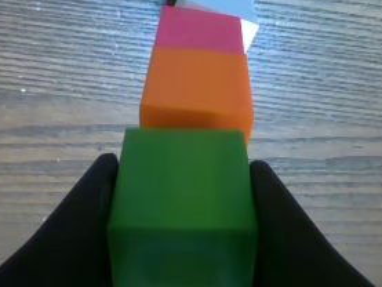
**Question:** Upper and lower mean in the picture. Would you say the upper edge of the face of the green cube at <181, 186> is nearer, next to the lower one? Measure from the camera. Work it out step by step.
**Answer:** Normal (right, down, forward): x=0.01, y=-0.64, z=-0.77
Result: no

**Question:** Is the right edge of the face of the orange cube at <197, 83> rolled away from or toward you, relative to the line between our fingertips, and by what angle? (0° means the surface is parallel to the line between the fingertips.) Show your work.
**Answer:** Normal (right, down, forward): x=0.04, y=-0.69, z=-0.72
Line between the fingertips: x=1.00, y=0.02, z=0.02
Result: away from me by 1°

